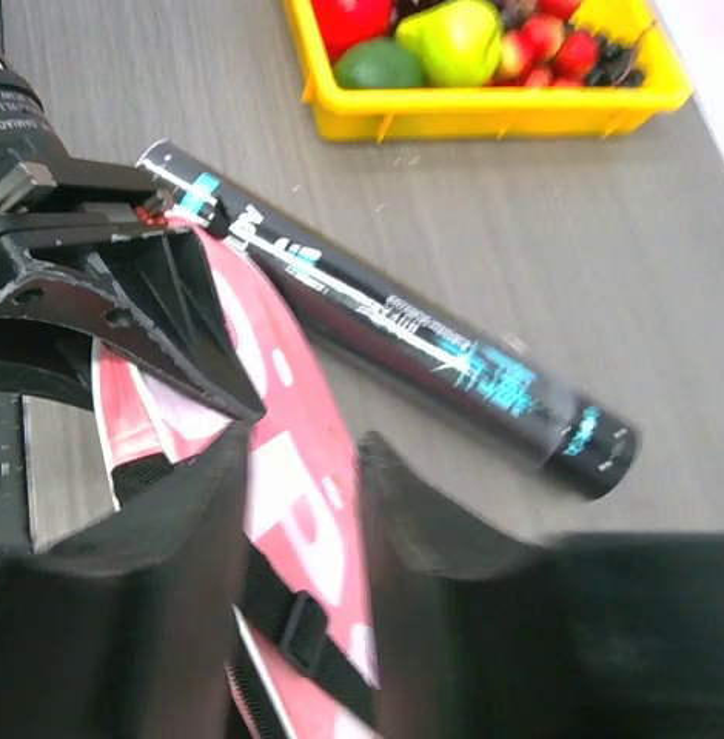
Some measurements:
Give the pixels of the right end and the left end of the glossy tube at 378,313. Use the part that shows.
621,477 and 142,155
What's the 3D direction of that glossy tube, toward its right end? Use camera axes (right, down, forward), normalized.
x=0.83, y=0.56, z=0.09
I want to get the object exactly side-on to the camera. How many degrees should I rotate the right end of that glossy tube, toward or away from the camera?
turn it 5° toward the camera
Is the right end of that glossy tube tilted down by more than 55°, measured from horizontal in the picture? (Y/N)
N
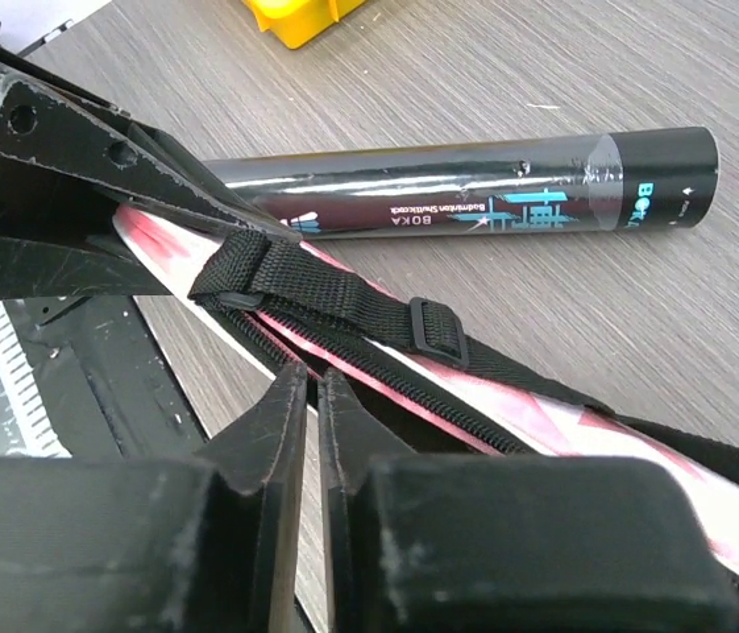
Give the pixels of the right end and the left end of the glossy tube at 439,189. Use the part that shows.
717,179 and 211,198
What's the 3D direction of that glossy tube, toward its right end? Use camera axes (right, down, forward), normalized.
x=0.99, y=0.01, z=-0.12
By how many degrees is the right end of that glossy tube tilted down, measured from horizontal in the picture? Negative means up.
-2
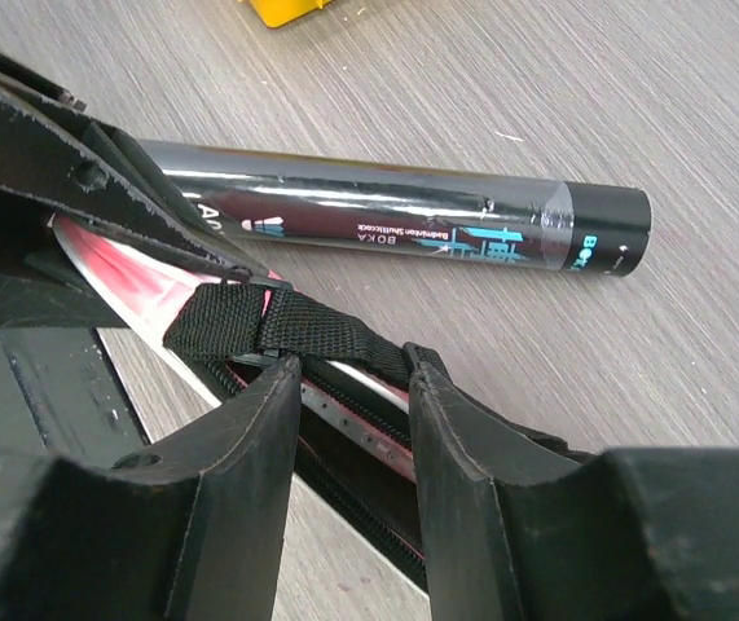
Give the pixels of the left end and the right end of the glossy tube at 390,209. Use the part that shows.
140,182 and 648,238
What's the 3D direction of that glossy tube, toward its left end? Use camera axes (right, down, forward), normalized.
x=-0.99, y=-0.11, z=0.01
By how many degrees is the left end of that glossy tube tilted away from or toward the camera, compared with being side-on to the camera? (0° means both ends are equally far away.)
1° toward
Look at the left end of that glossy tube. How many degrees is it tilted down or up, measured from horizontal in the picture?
6° up
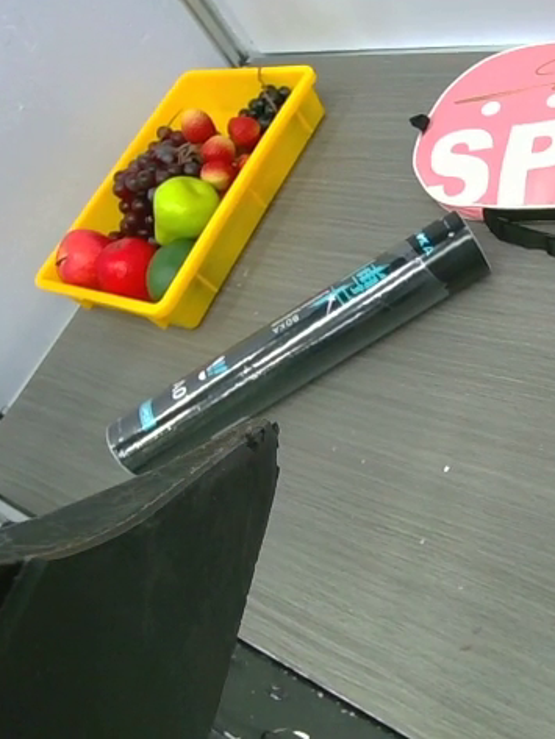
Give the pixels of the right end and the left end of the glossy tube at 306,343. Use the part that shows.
477,242 and 115,457
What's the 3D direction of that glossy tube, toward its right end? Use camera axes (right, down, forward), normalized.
x=0.81, y=-0.50, z=-0.32
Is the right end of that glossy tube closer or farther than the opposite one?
closer
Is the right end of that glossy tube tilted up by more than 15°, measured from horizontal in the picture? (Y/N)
Y
